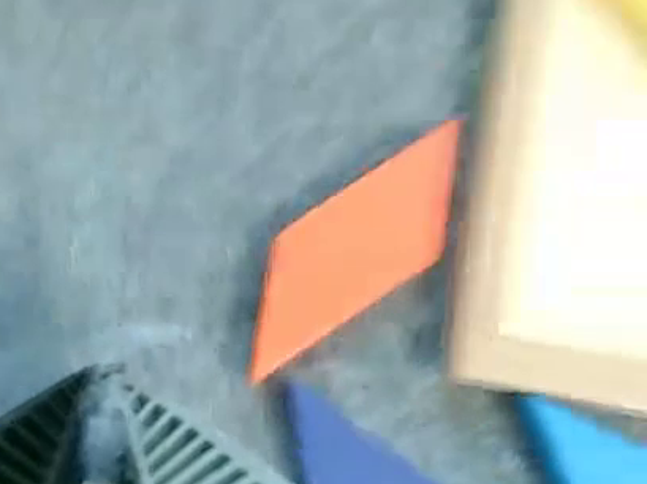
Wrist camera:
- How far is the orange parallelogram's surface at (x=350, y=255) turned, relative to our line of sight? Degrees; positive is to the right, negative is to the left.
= 13
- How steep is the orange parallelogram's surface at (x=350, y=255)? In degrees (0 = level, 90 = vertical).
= 3°
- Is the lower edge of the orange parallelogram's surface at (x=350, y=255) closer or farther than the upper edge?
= Closer
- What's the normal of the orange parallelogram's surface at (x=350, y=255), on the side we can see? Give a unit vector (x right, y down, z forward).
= [0.18, -0.22, -0.96]
